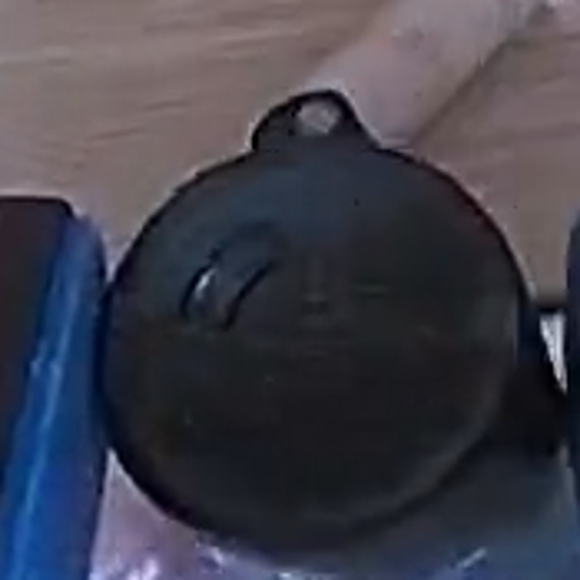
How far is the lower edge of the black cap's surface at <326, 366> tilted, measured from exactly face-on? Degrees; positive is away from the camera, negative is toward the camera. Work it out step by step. Normal (right, down, forward): [-0.05, -0.37, -0.93]
Result: -20
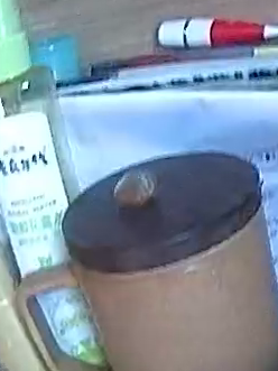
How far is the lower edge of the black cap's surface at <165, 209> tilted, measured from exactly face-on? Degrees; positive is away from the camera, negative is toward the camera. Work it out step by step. Normal (right, down, forward): [-0.23, -0.88, -0.43]
Result: -62
